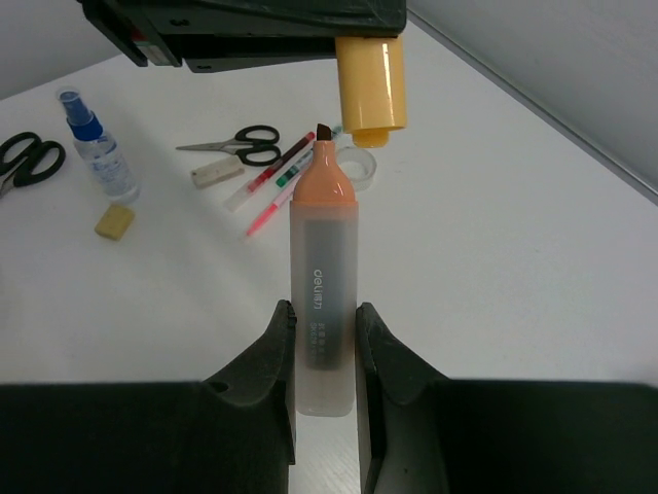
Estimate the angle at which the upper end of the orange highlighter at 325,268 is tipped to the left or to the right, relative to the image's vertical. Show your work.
Ends: upper 323,125; lower 327,416
Result: to the left by 1 degree
